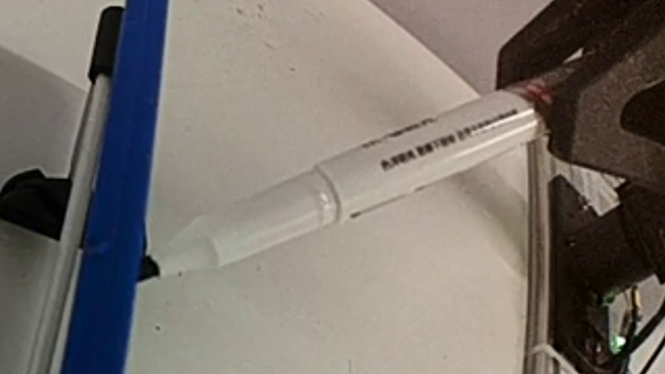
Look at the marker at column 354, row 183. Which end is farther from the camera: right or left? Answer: right
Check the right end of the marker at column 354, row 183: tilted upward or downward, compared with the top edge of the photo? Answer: up
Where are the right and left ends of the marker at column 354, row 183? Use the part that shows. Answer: column 553, row 100 and column 156, row 267
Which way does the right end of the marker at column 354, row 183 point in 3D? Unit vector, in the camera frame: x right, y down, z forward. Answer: x=0.84, y=-0.35, z=0.42
